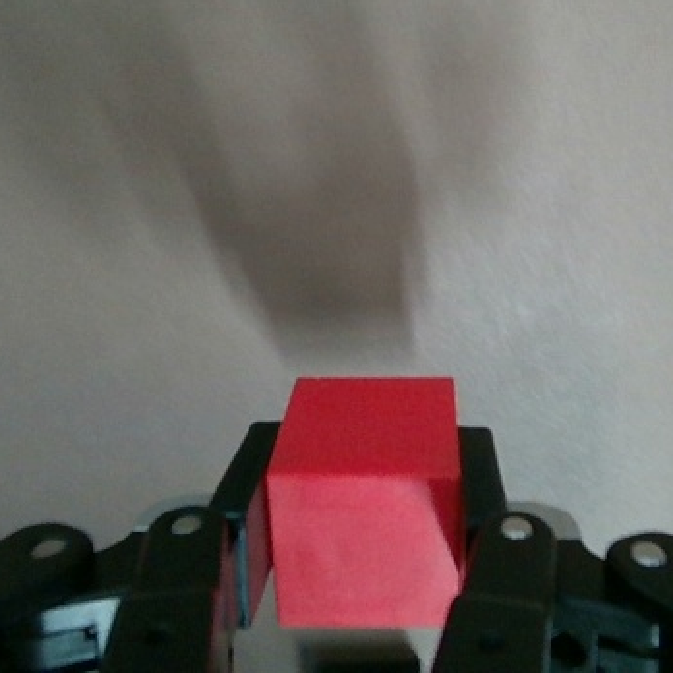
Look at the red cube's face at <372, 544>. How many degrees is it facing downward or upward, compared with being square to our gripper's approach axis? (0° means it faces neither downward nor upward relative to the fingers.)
8 deg down
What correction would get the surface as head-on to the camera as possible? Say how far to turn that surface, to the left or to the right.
turn it 4 deg right
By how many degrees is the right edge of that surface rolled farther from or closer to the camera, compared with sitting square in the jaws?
0 deg
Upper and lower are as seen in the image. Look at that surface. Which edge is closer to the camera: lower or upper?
upper
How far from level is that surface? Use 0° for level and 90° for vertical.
7 deg
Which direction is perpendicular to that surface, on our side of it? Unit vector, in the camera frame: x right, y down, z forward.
[-0.10, 0.37, -0.92]
